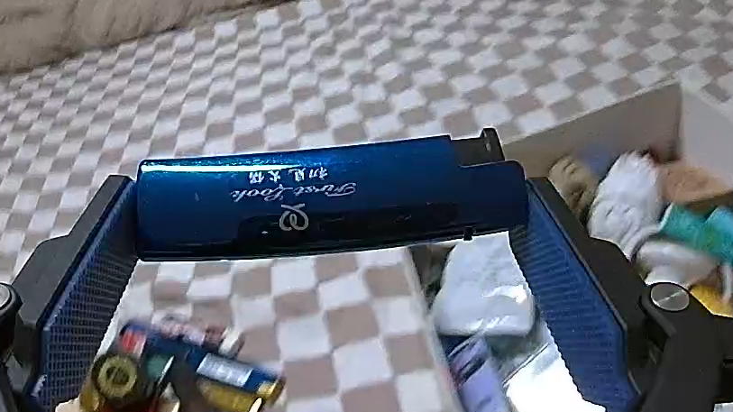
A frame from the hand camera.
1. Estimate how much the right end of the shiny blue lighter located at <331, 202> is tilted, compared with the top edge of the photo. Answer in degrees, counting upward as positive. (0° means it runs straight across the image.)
5
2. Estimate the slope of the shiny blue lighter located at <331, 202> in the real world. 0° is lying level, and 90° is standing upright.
7°.
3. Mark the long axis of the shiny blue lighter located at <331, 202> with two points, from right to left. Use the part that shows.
<526, 177> and <135, 213>
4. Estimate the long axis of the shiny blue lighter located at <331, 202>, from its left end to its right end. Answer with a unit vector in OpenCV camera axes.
[0.99, -0.10, 0.02]
